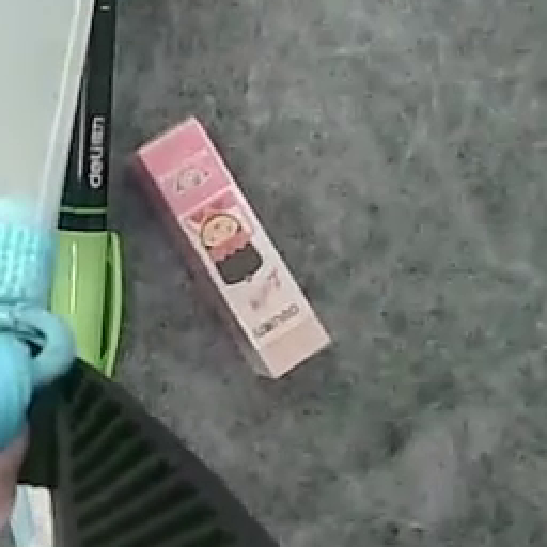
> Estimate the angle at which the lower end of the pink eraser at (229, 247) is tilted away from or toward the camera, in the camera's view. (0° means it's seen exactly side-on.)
away from the camera by 6°
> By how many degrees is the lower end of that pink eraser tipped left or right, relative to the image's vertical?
right by 31°
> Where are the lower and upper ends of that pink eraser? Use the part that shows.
(299, 366) and (161, 134)
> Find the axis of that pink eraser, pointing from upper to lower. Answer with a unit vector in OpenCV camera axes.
x=0.49, y=0.86, z=0.15
